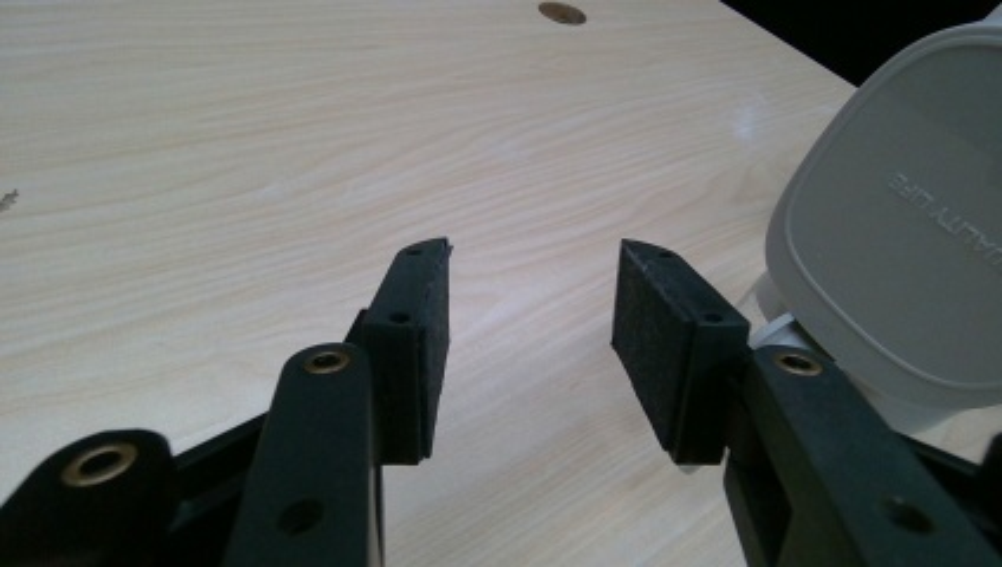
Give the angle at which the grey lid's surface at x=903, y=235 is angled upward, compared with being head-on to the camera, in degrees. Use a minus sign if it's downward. -12
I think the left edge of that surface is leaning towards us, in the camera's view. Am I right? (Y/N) N
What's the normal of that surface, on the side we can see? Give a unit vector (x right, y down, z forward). (-0.88, 0.24, -0.41)
